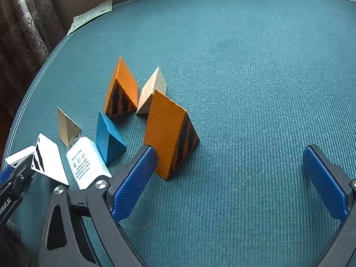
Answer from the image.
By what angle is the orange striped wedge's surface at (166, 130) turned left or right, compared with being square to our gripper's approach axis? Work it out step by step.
Normal (right, down, forward): (-0.60, 0.24, -0.77)
Fingers: (0.27, -0.46, 0.85)
Result: 20 deg left.
